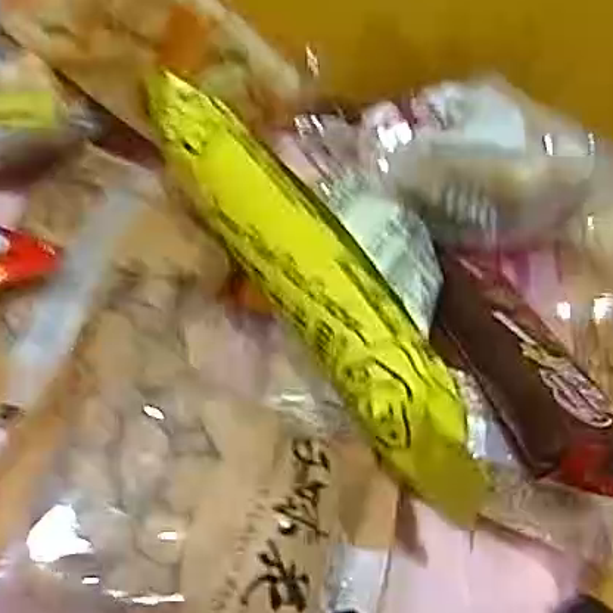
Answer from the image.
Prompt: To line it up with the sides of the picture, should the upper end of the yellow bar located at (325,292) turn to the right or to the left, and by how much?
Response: Turn it right by 37°

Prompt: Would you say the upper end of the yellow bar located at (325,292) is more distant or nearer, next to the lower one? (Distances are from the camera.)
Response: More distant

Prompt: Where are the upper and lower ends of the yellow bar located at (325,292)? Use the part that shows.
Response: (149,80) and (482,516)

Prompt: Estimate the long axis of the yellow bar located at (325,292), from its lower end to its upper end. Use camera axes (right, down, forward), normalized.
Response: x=-0.55, y=-0.72, z=0.42

